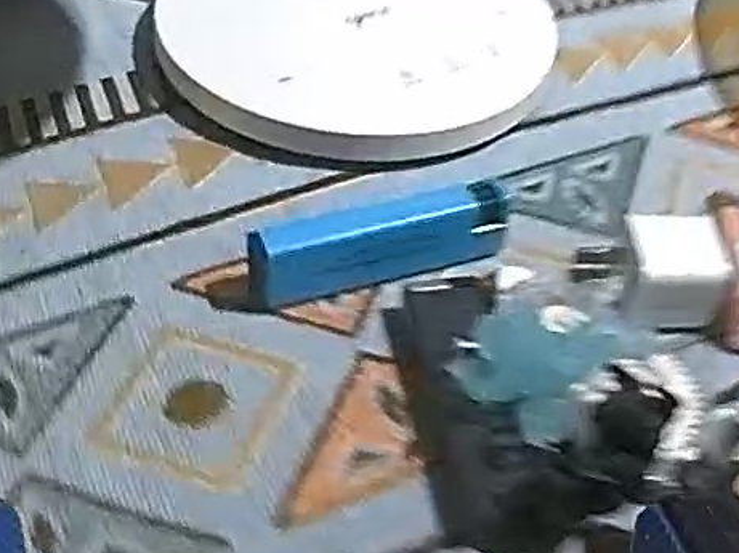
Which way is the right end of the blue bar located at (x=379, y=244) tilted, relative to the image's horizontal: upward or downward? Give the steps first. Ends: right (x=513, y=211); left (x=245, y=276)
Result: up
